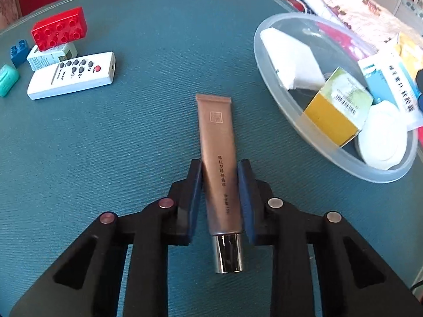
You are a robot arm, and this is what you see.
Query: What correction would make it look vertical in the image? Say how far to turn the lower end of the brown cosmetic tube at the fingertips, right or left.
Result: turn it 5 degrees left
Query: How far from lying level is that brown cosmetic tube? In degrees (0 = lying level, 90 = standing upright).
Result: 2 degrees
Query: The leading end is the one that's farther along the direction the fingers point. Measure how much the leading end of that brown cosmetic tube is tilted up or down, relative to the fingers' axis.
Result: 42 degrees up
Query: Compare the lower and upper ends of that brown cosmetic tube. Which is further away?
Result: upper
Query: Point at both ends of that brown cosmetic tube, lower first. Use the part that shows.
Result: x=228, y=273 and x=213, y=92
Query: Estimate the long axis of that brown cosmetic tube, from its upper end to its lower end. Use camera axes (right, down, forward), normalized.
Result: [0.06, 0.93, -0.35]
